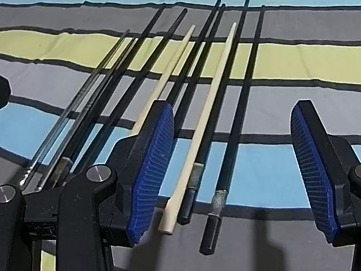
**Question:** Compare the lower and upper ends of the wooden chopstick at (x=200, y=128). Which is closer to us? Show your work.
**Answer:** Ends: lower (x=165, y=233); upper (x=235, y=22)
Axis, upper to lower (right, down, forward): (-0.30, 0.79, -0.54)
Result: lower

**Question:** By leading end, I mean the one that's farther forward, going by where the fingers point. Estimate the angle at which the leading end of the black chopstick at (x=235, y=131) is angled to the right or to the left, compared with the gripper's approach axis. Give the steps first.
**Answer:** Ends: upper (x=263, y=6); lower (x=205, y=254)
Axis, lower to upper (right, down, forward): (0.29, -0.79, 0.54)
Fingers: (0.13, -0.55, 0.82)
Result: right by 12°

